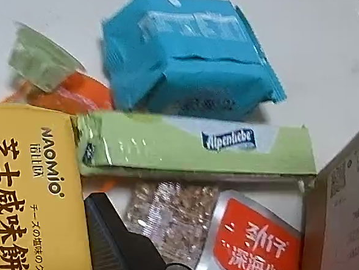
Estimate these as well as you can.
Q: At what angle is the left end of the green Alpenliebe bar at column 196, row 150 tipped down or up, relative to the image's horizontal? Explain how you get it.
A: Ends: left column 70, row 139; right column 318, row 159
Result: 5 degrees up
